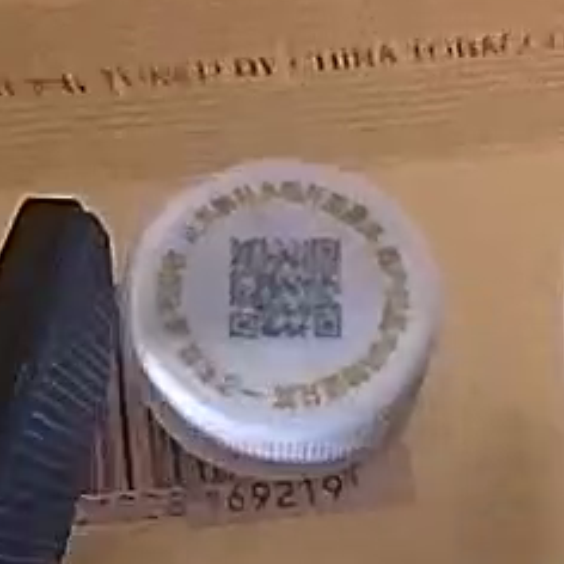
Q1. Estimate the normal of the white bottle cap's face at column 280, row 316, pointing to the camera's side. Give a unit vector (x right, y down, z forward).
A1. x=0.04, y=-0.37, z=-0.93

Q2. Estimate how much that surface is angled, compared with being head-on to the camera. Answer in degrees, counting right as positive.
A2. 2

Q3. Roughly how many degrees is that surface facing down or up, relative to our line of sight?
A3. Up by 20 degrees.

